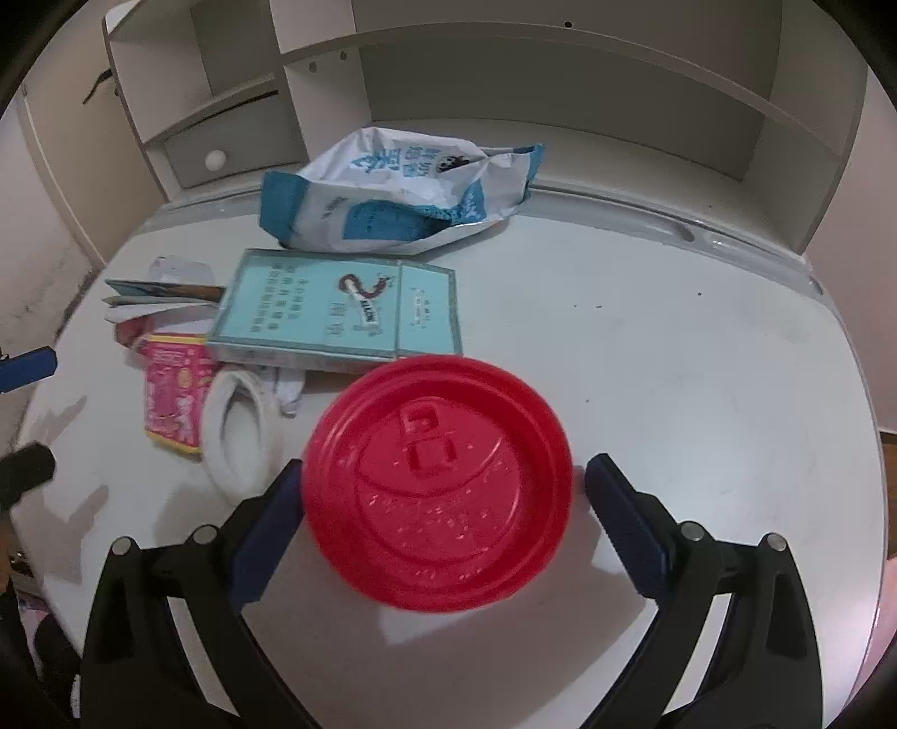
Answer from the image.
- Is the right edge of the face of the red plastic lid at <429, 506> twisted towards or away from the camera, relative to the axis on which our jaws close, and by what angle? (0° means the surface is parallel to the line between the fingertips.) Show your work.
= Normal (right, down, forward): [0.03, -0.44, -0.90]
Line between the fingertips: [1.00, 0.00, 0.00]
Result: away by 2°
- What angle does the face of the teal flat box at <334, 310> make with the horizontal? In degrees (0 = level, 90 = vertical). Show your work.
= Normal (right, down, forward): [0.21, -0.47, -0.86]
Up: [-0.07, -0.52, -0.85]
Result: 16°
